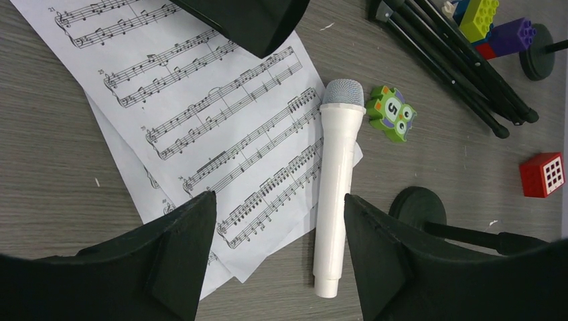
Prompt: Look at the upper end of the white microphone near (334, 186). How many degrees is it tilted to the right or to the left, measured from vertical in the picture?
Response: 6 degrees right.

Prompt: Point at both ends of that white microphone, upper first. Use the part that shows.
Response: (344, 79) and (323, 297)

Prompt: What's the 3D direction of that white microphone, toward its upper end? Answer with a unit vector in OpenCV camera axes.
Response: [0.09, -1.00, -0.02]

